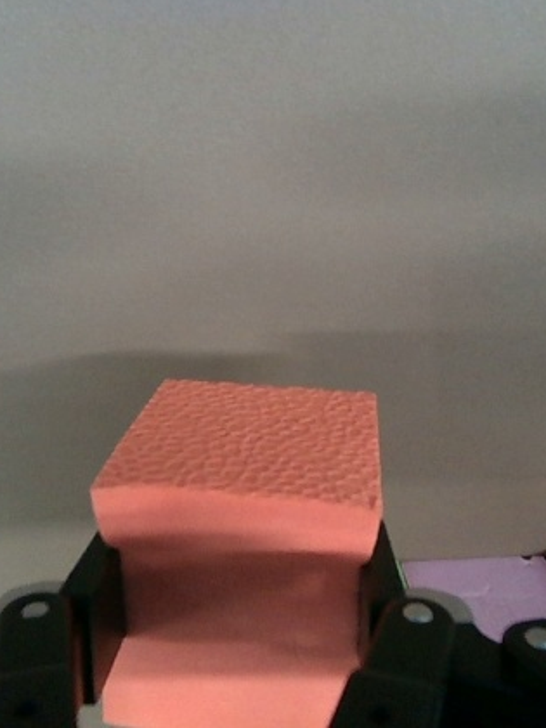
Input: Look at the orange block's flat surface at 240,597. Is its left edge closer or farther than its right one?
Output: Farther
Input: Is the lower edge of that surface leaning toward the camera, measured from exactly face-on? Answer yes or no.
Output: No
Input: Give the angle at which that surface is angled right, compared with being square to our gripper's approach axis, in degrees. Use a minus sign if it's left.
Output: -5
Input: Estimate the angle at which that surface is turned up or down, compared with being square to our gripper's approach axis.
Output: Down by 11°
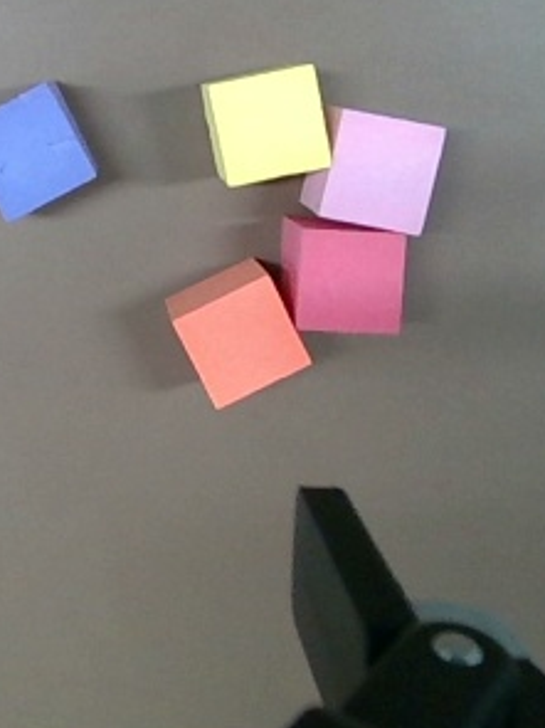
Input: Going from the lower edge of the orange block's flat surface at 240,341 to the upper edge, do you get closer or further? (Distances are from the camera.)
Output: Closer
